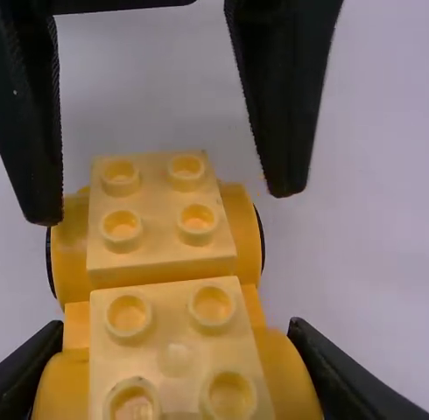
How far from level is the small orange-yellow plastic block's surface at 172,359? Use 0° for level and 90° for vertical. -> 1 degree.
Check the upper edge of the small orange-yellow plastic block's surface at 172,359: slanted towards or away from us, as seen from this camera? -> Away.
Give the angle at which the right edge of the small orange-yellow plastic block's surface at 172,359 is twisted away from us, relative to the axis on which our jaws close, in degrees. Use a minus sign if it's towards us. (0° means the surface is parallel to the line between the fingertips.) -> 1
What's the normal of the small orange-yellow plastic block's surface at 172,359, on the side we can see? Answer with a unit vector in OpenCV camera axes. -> [0.10, -0.62, -0.78]
